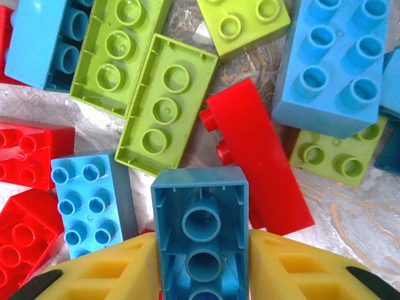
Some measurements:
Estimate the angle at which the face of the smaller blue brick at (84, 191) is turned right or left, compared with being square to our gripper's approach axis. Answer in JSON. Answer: {"direction": "left", "degrees": 5}
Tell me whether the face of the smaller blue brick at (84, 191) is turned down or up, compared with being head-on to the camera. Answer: Down.
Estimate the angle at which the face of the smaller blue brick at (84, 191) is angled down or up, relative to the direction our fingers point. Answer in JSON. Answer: {"direction": "up", "degrees": 17}
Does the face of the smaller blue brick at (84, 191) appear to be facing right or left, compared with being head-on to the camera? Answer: Left.
